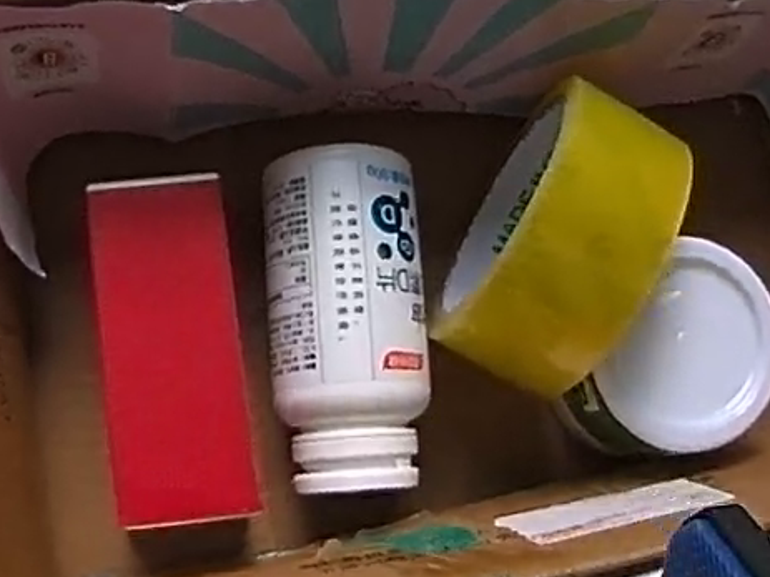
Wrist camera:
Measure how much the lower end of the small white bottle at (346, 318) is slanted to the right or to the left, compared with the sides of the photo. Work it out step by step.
Ends: lower (356, 493); upper (335, 144)
Result: 3 deg to the right
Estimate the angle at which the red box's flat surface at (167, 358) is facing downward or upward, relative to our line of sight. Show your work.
Normal (right, down, forward): [0.21, -0.22, -0.95]
Result: 9 deg upward
